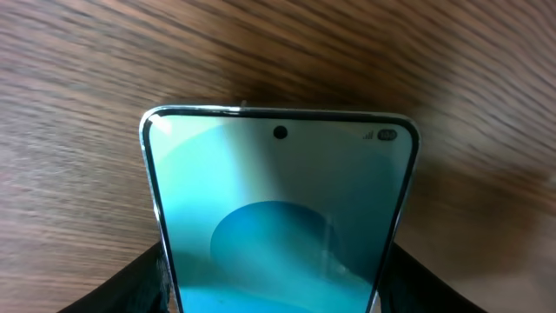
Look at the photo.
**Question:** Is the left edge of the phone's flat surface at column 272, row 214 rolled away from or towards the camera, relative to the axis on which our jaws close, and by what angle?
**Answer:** 0 degrees

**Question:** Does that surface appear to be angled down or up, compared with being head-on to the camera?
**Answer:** down

